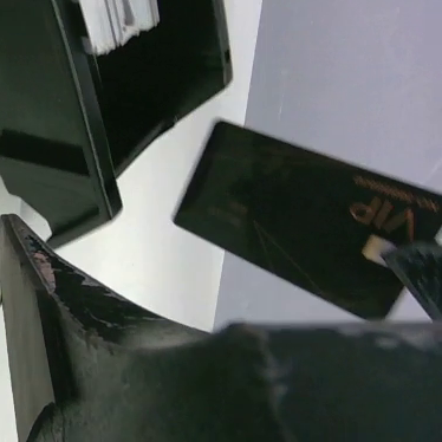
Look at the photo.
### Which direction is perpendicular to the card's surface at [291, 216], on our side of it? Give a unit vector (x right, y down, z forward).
[-0.15, -0.02, -0.99]

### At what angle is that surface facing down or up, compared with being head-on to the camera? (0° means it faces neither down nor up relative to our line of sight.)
2 degrees up.

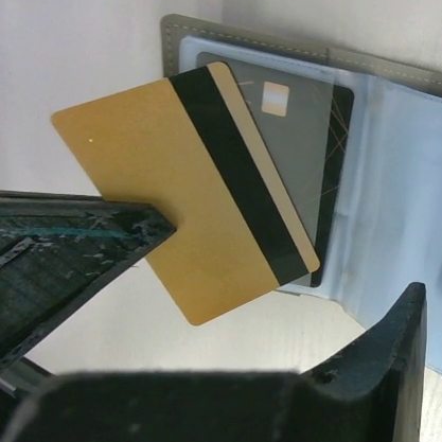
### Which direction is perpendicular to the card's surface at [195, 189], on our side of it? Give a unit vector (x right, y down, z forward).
[-0.02, 0.22, -0.98]

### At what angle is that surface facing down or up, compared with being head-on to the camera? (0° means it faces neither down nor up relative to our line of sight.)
9 degrees down.

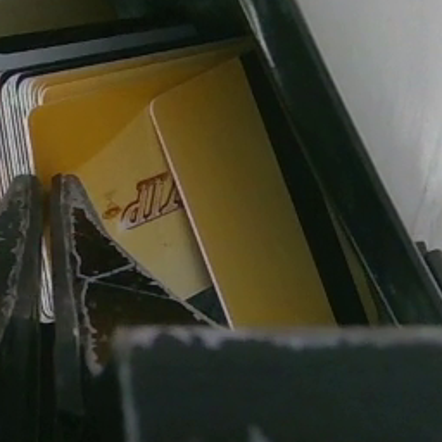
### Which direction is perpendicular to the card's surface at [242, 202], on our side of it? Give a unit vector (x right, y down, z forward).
[0.69, -0.07, -0.72]

